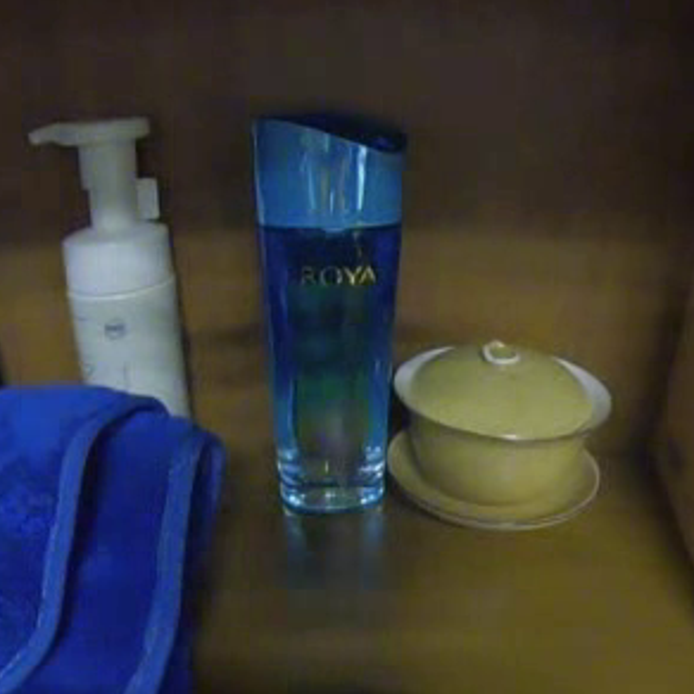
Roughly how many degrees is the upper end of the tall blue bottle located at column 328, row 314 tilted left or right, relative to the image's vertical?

1° right

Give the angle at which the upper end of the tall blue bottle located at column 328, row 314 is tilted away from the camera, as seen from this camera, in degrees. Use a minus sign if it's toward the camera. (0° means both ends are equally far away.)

-25

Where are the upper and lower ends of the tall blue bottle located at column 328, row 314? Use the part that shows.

column 334, row 116 and column 325, row 514

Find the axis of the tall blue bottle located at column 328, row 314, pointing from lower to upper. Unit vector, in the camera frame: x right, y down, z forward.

(0.03, -0.90, -0.43)

